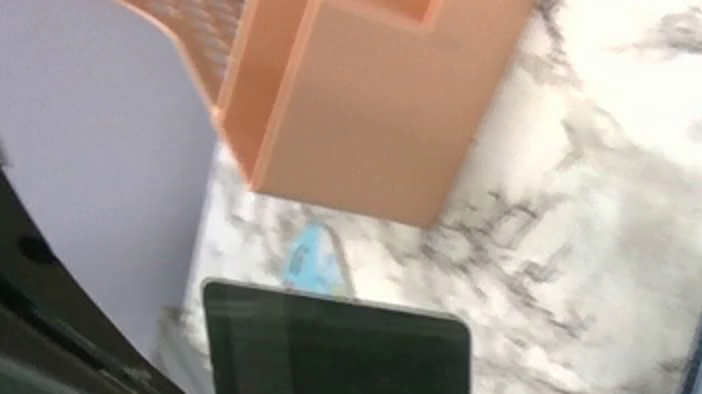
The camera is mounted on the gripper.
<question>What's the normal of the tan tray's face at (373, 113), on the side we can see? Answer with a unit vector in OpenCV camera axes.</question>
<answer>x=0.34, y=0.49, z=-0.80</answer>
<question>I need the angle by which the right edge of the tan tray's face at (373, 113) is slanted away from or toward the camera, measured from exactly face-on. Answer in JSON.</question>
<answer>{"direction": "away", "degrees": 23}</answer>
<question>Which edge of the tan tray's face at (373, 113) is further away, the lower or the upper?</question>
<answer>lower</answer>
